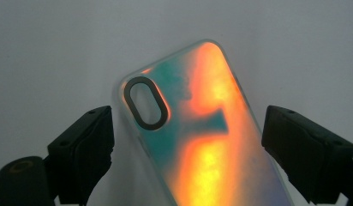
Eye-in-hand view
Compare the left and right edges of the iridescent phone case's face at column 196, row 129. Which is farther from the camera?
Right
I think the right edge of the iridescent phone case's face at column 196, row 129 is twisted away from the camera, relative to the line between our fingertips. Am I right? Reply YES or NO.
YES
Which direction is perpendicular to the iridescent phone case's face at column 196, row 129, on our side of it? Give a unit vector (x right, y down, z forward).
[0.21, 0.01, -0.98]
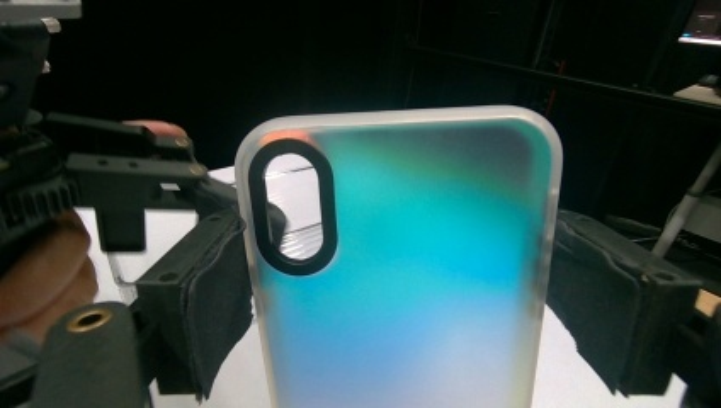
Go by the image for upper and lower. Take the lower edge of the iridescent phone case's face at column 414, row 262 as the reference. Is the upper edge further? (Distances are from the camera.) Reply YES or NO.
NO
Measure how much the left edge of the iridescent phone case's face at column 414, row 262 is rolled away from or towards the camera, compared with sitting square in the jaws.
Away by 2°
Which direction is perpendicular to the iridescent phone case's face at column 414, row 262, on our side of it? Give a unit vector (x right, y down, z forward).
[-0.02, 0.30, -0.95]
